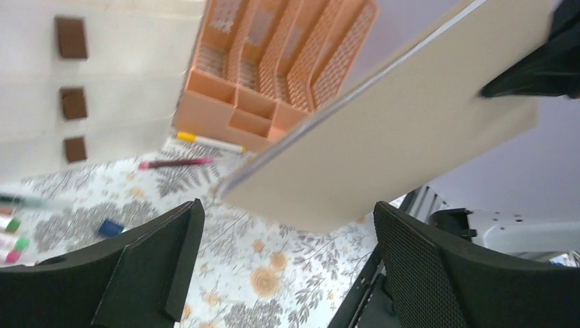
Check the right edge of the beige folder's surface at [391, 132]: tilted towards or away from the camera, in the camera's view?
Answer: Away from the camera
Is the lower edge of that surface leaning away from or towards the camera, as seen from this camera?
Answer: Away from the camera
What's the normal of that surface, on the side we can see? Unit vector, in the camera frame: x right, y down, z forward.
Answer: x=0.29, y=0.76, z=-0.58
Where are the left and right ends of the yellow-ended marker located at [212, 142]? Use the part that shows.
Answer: [176, 134] and [245, 150]
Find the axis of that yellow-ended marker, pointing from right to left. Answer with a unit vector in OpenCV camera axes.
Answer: x=-0.88, y=-0.20, z=-0.44
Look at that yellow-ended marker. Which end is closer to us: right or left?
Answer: The left end
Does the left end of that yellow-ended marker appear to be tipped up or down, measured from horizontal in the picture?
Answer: Up
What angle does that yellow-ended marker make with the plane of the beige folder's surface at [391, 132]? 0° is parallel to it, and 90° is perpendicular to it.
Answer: 9 degrees
